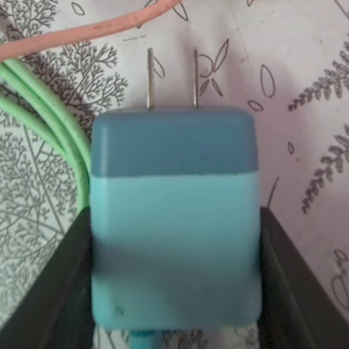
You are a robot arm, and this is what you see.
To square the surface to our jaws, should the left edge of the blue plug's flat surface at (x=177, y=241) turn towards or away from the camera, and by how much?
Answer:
0°
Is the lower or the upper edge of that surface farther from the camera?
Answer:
the lower edge
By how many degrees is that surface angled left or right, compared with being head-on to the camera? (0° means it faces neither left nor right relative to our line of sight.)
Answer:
right by 1°
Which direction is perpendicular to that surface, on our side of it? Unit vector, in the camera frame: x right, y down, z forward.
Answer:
[0.00, 0.23, -0.97]
